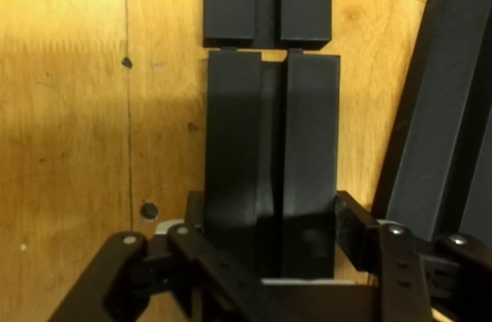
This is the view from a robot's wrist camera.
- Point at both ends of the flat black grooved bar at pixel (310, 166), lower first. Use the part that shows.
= (304, 279) and (317, 53)
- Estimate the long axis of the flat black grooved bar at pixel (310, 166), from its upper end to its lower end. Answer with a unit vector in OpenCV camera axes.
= (-0.06, 1.00, -0.06)
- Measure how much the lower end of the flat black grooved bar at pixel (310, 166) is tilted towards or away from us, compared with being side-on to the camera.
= towards by 3°
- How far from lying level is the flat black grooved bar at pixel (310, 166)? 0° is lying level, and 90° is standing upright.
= 1°
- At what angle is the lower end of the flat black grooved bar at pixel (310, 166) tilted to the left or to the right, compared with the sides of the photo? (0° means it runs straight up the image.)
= left by 3°
